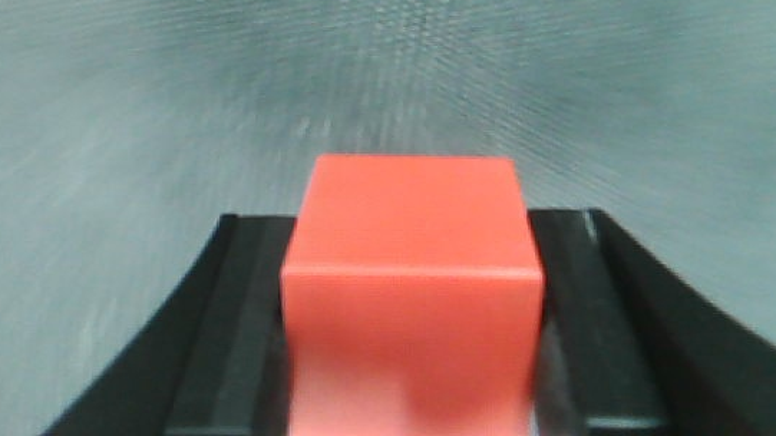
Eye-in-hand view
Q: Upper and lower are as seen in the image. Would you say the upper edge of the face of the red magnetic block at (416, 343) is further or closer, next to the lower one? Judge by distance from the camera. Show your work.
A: Normal (right, down, forward): (-0.02, 0.58, -0.81)
Result: Closer.
